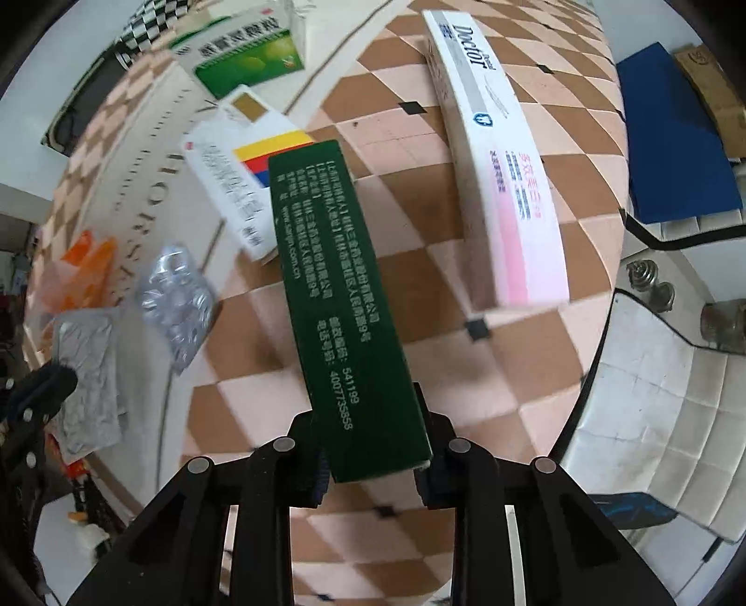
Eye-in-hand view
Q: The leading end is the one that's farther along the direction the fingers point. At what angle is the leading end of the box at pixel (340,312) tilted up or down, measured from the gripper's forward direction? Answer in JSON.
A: {"direction": "up", "degrees": 66}
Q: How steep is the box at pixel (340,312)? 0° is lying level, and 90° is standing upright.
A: 7°
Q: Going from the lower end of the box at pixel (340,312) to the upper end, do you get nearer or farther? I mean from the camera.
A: farther
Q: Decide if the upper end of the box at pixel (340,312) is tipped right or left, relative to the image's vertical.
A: left
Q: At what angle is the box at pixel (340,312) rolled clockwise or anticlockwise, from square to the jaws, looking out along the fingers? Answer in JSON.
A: {"direction": "anticlockwise", "degrees": 16}
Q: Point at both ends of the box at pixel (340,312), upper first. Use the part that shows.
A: (304,146) and (384,477)
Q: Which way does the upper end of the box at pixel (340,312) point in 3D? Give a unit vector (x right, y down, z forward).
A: x=-0.25, y=-0.95, z=0.20
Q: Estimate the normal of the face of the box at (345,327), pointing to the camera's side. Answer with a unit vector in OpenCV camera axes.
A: x=0.04, y=-0.22, z=-0.97
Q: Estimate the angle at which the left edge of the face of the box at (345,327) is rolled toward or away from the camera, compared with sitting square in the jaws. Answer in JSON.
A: {"direction": "toward", "degrees": 2}
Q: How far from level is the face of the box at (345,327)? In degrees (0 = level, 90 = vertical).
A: 12°
